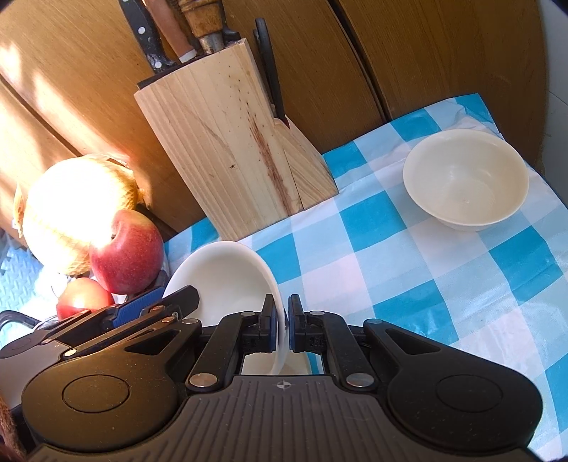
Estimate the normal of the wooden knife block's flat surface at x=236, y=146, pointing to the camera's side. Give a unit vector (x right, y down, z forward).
x=0.10, y=0.71, z=-0.69

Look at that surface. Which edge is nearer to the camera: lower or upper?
upper

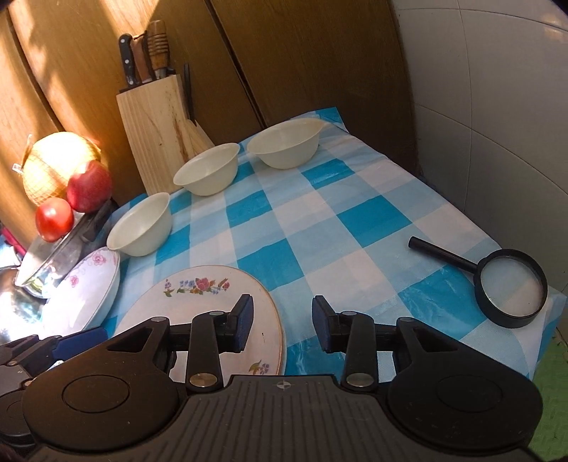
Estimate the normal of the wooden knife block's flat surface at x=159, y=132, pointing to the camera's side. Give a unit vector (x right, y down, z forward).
x=0.25, y=0.56, z=-0.79

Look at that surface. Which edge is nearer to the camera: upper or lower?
upper

